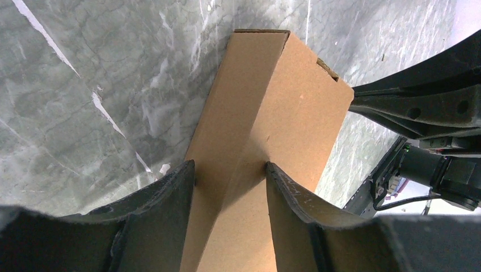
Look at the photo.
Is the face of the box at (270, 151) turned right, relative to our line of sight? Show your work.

Normal (right, down, forward): x=0.64, y=0.29, z=-0.71
Result: Yes.

